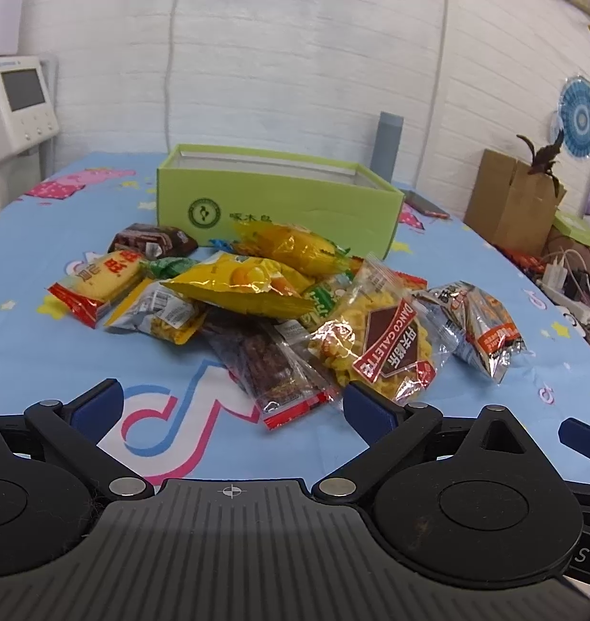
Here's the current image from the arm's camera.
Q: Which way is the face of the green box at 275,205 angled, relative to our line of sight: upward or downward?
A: down
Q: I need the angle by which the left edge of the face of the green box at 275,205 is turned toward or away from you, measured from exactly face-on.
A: 8° toward
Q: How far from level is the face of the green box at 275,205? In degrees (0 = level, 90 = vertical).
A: 88°
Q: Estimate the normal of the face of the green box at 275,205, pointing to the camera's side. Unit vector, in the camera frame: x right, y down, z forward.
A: x=0.16, y=0.58, z=-0.80
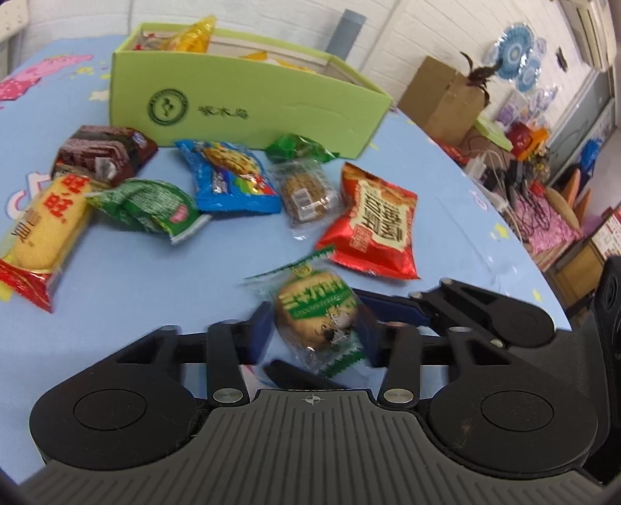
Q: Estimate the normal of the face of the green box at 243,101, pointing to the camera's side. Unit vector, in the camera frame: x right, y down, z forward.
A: x=0.37, y=0.78, z=-0.49
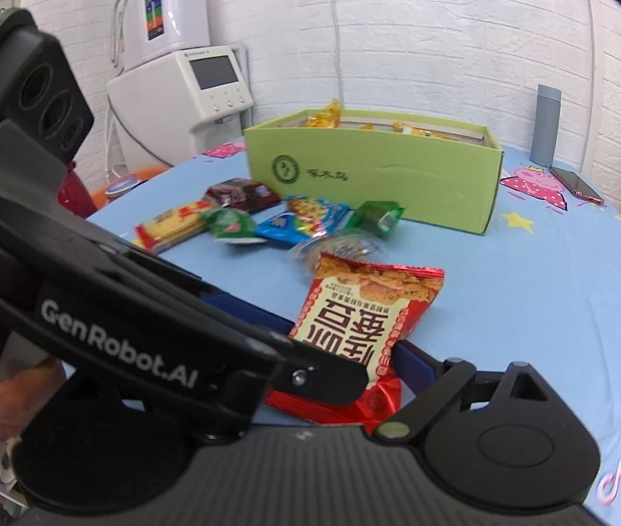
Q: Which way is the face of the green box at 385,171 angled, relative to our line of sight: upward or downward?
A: down
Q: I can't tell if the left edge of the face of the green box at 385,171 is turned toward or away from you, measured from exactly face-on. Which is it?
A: away
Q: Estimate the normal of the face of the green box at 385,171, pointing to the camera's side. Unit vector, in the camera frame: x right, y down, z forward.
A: x=-0.44, y=0.56, z=-0.70
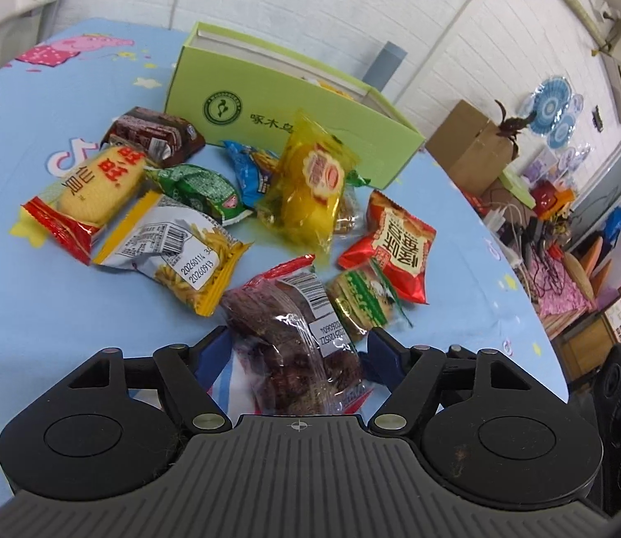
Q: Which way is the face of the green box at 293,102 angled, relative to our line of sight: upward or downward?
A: down
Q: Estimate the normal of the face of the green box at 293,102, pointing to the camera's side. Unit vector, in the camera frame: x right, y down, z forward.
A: x=0.25, y=0.81, z=-0.54
